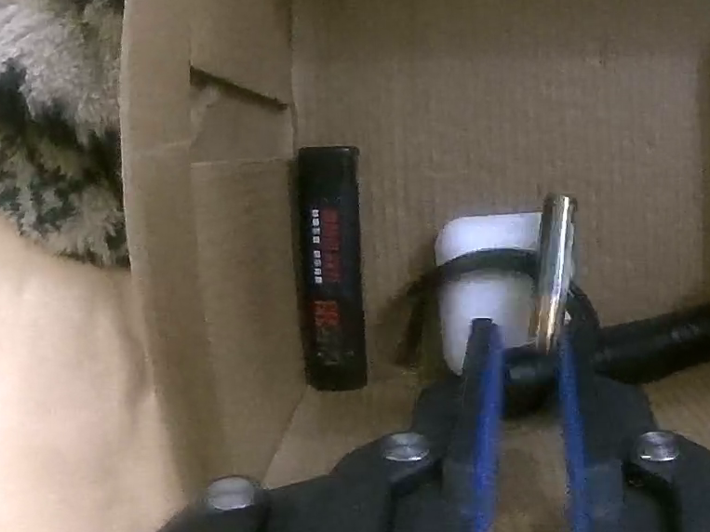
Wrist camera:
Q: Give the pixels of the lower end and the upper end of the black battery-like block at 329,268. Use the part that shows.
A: 337,390 and 326,146
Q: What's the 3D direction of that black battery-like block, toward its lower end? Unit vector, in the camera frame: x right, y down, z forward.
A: x=0.03, y=0.99, z=0.16
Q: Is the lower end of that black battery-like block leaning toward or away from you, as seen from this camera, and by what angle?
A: Away from me by 10 degrees.
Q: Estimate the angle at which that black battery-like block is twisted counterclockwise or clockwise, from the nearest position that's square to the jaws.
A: 0 degrees.
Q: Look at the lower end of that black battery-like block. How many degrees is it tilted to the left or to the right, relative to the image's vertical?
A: To the right by 3 degrees.
